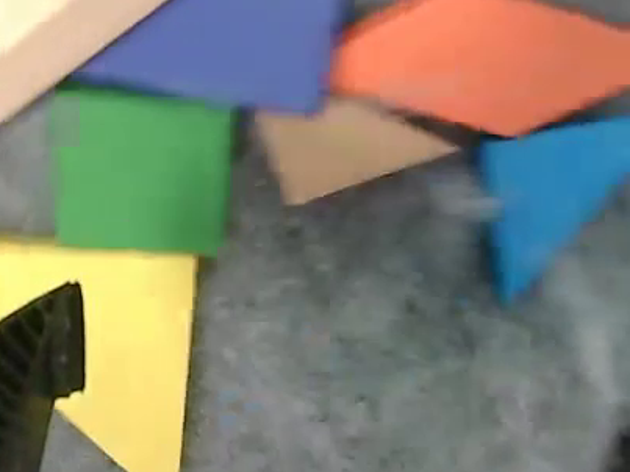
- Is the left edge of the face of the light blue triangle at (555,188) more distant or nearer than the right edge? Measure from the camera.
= nearer
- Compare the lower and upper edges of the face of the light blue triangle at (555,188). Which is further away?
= lower
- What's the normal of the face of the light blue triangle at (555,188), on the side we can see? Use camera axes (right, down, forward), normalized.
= [0.20, 0.52, -0.83]
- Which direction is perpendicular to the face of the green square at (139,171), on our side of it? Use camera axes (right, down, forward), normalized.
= [0.25, 0.44, -0.86]
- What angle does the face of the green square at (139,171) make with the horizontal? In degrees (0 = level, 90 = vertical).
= 2 degrees
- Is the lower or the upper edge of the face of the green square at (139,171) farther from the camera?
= lower
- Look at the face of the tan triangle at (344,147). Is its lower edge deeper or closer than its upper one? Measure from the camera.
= deeper
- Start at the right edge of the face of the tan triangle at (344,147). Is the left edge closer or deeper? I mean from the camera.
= closer
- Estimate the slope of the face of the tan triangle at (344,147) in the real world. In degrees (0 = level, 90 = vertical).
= 1 degree
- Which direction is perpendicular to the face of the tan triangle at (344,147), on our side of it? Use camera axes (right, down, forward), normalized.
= [0.22, 0.44, -0.87]
